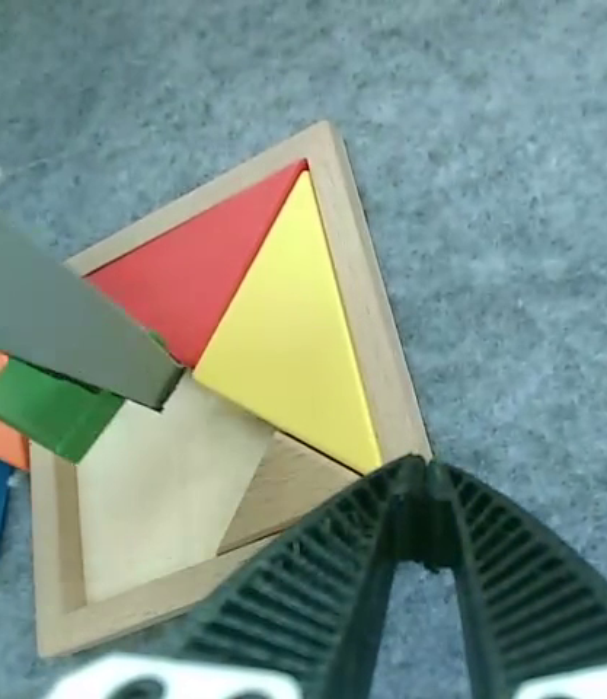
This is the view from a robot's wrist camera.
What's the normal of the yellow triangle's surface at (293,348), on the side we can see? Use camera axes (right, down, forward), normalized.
[-0.54, -0.28, -0.79]
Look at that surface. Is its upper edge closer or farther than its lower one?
Farther
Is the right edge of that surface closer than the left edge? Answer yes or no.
Yes
